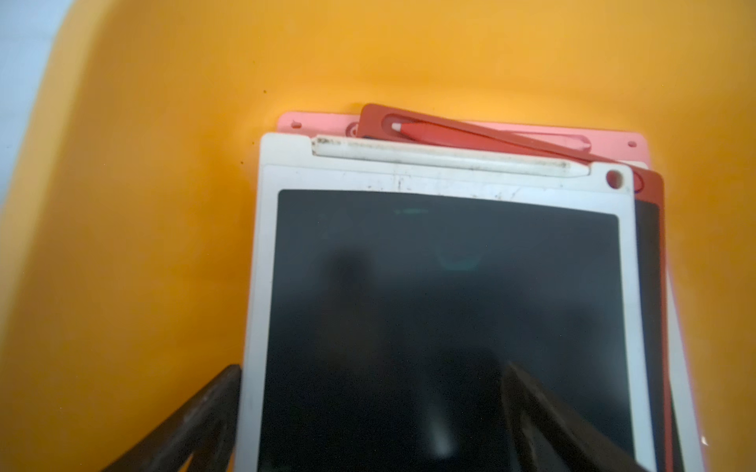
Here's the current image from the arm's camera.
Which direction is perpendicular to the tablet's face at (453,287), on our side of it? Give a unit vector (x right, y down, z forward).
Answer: [0.09, -0.06, -0.99]
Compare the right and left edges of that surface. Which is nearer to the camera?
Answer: The left edge
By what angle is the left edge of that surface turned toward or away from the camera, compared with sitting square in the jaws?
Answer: 4° toward the camera
